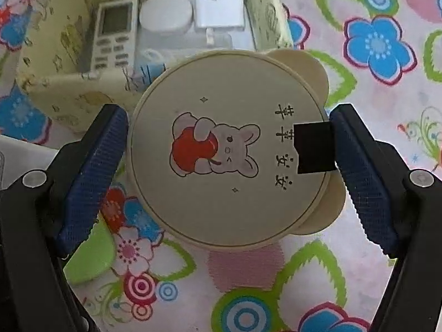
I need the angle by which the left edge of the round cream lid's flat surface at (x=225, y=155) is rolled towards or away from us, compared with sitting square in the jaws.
6 degrees away

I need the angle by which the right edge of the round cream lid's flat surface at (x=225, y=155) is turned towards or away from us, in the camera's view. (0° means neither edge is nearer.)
6 degrees towards

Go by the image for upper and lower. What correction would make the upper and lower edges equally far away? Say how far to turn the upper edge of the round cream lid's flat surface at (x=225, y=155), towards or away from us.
Turn it 1 degree away from us

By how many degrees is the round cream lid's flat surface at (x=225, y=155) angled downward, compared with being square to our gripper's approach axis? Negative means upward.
-37

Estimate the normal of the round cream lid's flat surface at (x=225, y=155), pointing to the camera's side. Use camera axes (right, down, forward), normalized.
[-0.12, 0.04, -0.99]

